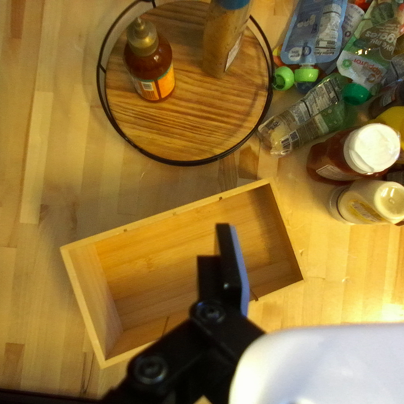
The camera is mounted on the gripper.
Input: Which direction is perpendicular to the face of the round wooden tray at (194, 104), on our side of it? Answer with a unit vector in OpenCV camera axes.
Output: (0.01, -0.03, -1.00)
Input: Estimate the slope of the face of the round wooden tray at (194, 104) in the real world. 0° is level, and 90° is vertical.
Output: 1°
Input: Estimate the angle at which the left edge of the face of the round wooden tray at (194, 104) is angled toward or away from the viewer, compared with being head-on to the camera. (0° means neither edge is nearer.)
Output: 1° away from the viewer
